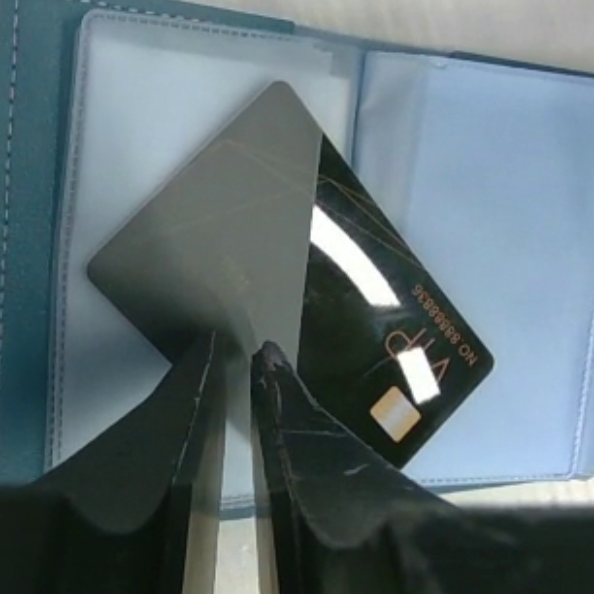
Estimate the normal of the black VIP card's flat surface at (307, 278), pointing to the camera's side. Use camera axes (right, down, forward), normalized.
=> x=0.41, y=0.19, z=-0.89
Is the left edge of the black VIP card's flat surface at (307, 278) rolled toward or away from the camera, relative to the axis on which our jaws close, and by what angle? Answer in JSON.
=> {"direction": "toward", "degrees": 20}
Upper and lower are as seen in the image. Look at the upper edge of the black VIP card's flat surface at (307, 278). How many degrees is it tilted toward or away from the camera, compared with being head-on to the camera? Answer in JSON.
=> {"direction": "toward", "degrees": 11}
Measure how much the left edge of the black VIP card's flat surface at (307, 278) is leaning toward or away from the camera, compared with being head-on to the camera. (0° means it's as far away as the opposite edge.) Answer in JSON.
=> {"direction": "toward", "degrees": 26}
